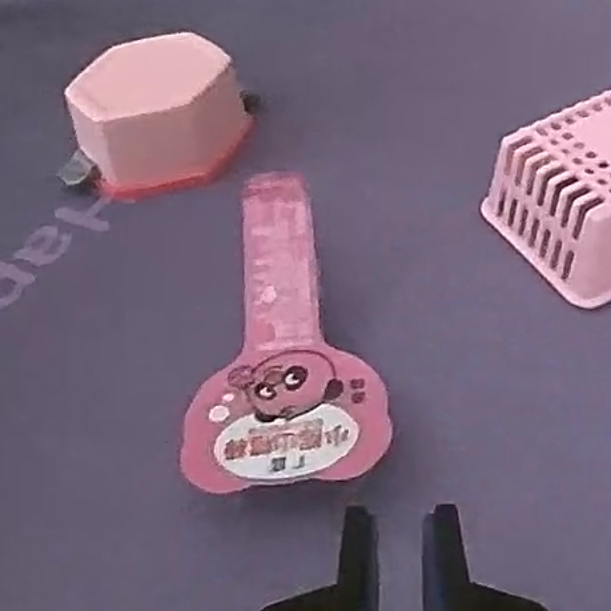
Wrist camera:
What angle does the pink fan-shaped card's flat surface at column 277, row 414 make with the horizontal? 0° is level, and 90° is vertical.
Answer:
4°
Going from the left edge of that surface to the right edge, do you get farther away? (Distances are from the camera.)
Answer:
no
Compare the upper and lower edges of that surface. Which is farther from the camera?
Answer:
upper
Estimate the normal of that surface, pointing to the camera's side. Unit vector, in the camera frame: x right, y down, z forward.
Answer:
[-0.19, -0.66, -0.72]
